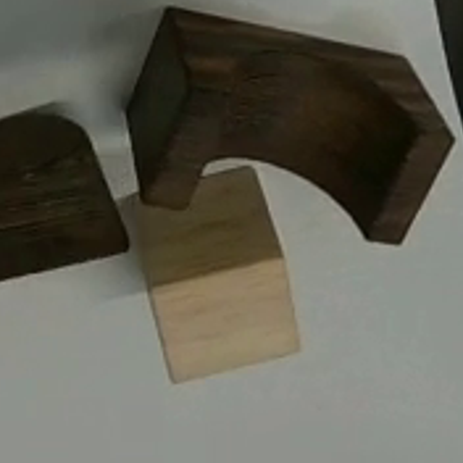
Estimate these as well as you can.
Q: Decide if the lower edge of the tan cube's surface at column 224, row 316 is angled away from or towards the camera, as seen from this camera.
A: away from the camera
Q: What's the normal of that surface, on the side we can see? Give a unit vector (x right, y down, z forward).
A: [0.20, 0.64, -0.75]
